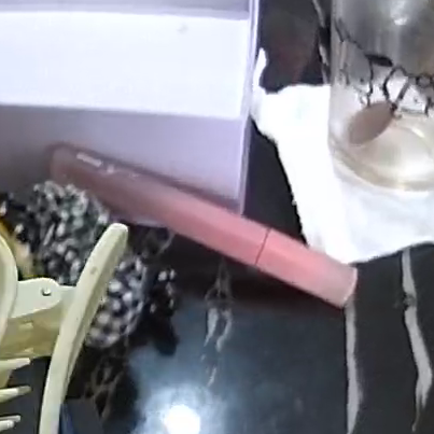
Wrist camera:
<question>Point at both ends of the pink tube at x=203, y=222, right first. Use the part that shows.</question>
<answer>x=354, y=290 and x=50, y=157</answer>
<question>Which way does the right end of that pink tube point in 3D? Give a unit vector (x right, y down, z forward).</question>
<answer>[0.92, 0.39, -0.03]</answer>
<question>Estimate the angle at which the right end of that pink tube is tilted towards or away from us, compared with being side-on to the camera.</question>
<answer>3° towards us</answer>
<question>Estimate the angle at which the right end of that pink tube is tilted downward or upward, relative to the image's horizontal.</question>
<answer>24° downward</answer>
